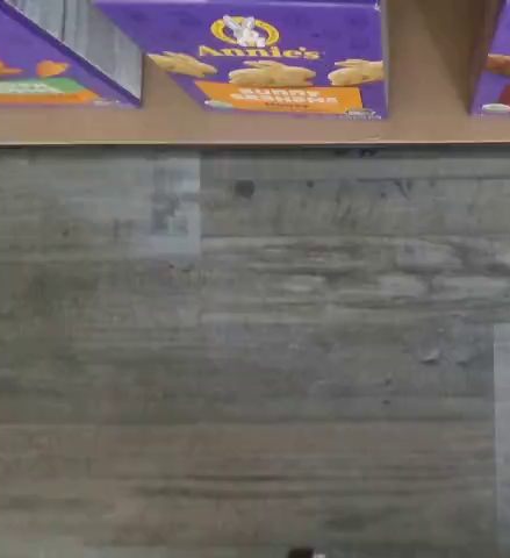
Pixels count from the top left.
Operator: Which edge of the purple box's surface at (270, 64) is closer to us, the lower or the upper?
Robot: Upper.
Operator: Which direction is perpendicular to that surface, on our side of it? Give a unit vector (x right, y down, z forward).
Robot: [-0.04, 1.00, -0.03]
